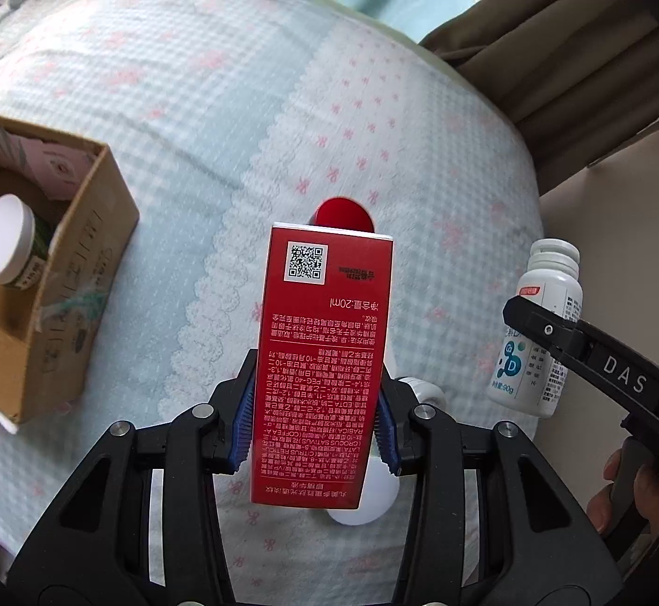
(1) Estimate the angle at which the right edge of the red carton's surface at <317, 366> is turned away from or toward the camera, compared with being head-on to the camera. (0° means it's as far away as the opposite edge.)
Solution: 3 degrees away from the camera
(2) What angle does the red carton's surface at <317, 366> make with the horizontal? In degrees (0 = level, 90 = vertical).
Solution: 16 degrees
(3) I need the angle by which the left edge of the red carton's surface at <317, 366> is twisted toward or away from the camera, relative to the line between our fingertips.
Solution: 2 degrees toward the camera
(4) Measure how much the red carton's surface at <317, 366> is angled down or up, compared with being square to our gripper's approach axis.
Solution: 19 degrees up
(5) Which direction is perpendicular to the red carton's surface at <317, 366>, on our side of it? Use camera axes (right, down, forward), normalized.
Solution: (0.10, -0.01, -0.99)
